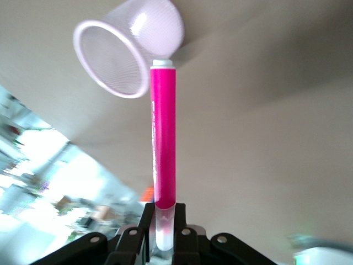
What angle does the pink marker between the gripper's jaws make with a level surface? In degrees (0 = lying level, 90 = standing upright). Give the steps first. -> Ends: upper (162, 59); lower (165, 250)
Axis, lower to upper (right, down, forward): x=0.00, y=-0.95, z=-0.30
Up: x=-0.43, y=0.71, z=-0.56
Result: 31 degrees
